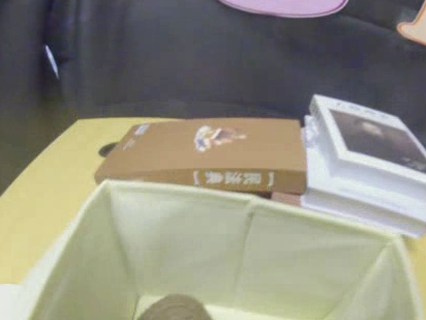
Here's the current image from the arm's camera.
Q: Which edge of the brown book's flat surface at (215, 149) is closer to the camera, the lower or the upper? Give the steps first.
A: Normal (right, down, forward): [-0.09, -0.85, -0.52]
Result: lower
